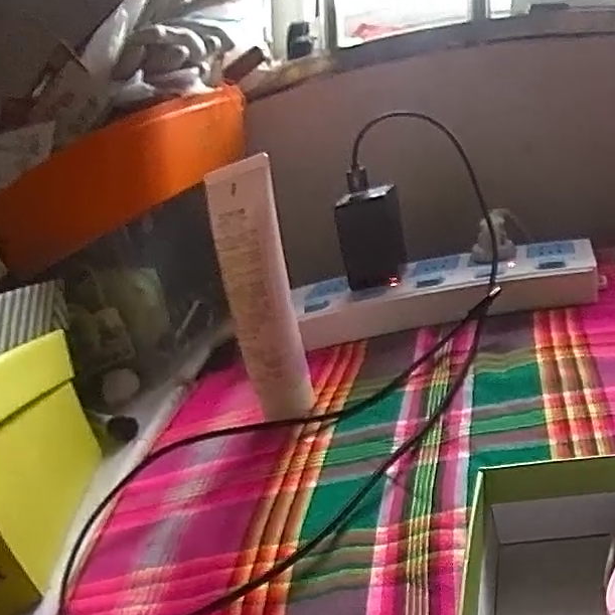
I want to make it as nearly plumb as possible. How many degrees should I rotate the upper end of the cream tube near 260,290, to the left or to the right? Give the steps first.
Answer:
Ends: upper 237,160; lower 295,419
Axis, lower to upper (right, down, forward): [-0.27, -0.94, -0.22]
Up: [-0.29, -0.91, -0.29]
Result: turn it 2° to the left
